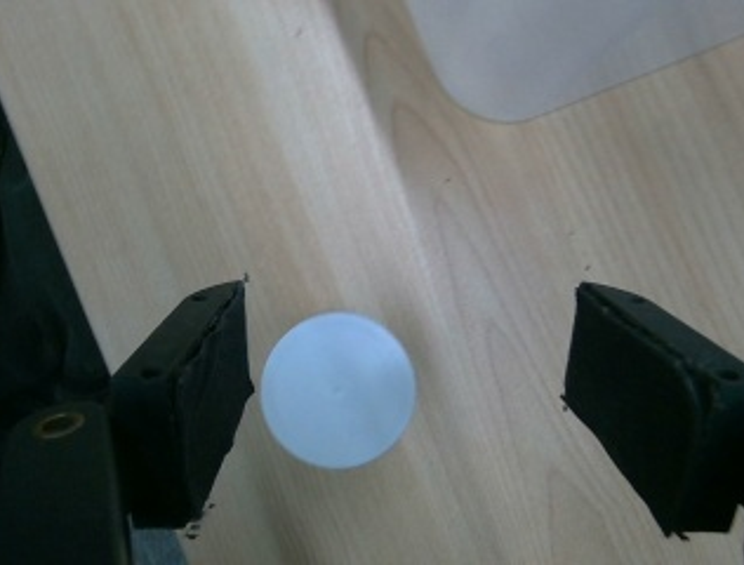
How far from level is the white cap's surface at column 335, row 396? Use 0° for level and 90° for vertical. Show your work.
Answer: Normal (right, down, forward): [0.02, -0.07, -1.00]
Up: [0.06, -0.04, -1.00]
Result: 3 degrees
